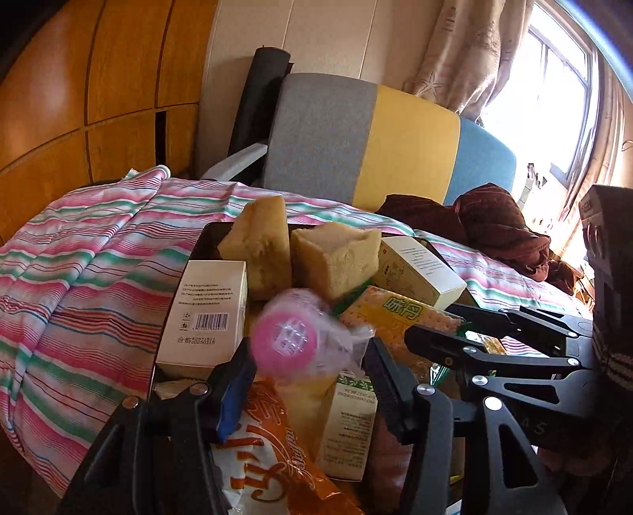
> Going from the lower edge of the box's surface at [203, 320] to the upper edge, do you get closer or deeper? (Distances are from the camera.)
deeper
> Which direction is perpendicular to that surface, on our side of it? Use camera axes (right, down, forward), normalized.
x=0.10, y=-0.79, z=-0.61
